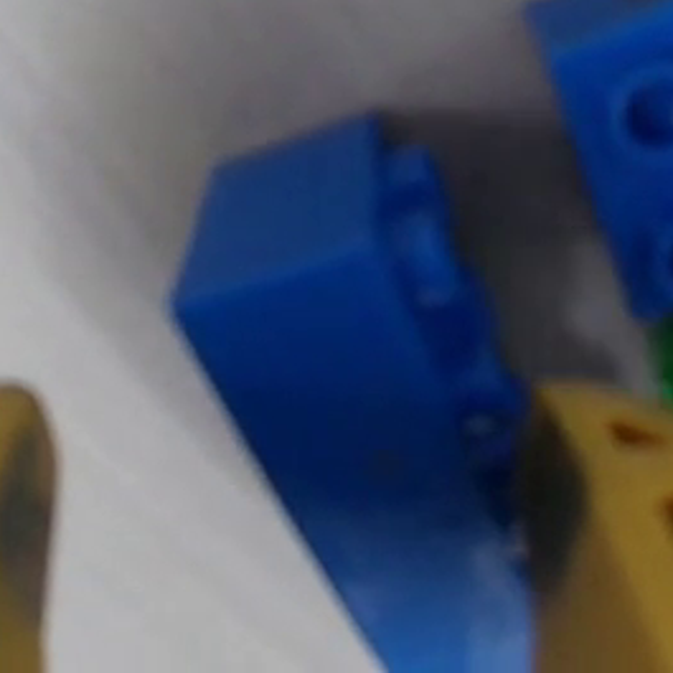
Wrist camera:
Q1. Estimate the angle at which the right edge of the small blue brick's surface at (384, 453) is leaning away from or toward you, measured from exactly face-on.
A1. 0 degrees

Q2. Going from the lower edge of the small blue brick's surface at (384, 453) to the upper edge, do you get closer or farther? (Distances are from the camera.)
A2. closer

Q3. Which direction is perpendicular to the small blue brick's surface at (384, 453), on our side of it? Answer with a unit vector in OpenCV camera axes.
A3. (-0.05, 0.51, -0.86)

